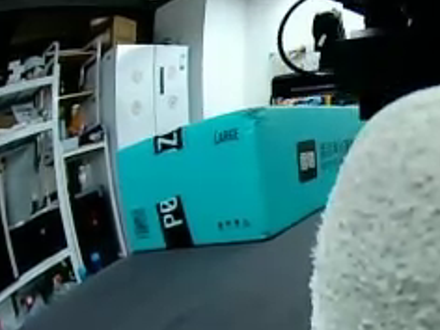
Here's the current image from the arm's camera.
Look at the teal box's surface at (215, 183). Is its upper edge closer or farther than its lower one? Closer
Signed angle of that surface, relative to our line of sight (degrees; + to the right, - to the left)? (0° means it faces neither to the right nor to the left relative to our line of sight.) -39
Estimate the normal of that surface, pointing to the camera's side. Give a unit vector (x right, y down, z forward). [-0.61, 0.14, -0.78]
